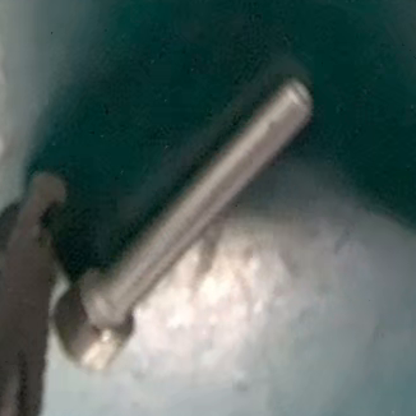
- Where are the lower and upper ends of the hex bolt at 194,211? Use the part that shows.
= 65,349 and 308,88
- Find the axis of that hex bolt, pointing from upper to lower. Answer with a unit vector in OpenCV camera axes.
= (-0.70, 0.63, 0.35)
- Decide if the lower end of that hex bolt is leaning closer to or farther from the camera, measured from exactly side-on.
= farther
